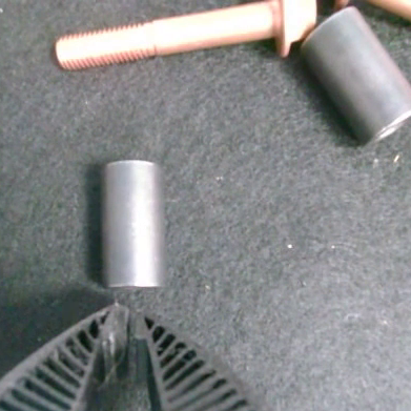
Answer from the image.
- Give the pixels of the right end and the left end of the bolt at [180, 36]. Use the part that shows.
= [314, 18] and [54, 52]
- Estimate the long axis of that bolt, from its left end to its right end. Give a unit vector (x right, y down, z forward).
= (1.00, -0.09, 0.04)
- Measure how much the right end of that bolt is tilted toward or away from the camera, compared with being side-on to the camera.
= 1 degree away
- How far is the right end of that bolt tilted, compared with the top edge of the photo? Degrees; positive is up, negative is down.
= 7
